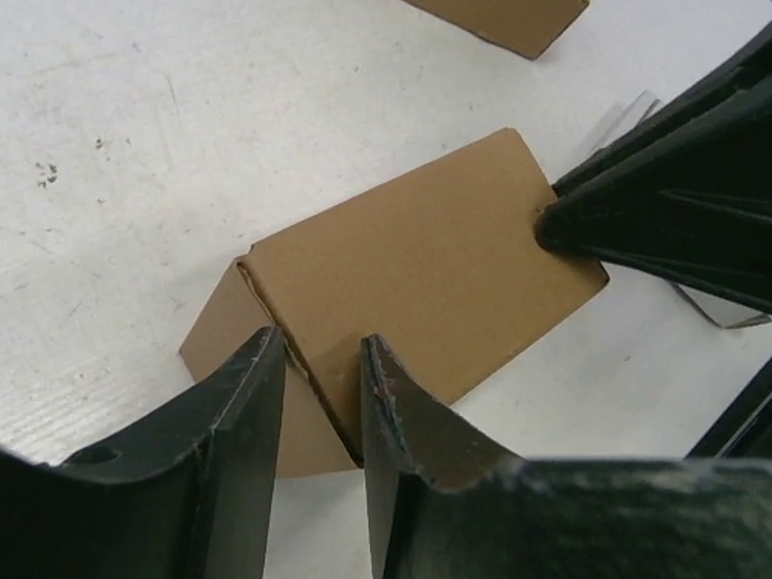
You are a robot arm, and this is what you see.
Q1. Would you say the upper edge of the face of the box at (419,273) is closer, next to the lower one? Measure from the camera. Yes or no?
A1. no

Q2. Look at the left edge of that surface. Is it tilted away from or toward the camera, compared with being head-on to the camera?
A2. toward the camera

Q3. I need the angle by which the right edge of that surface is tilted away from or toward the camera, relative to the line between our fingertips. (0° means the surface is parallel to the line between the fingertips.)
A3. away from the camera by 22 degrees

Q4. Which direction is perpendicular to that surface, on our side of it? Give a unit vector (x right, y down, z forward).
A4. x=0.44, y=-0.28, z=-0.86

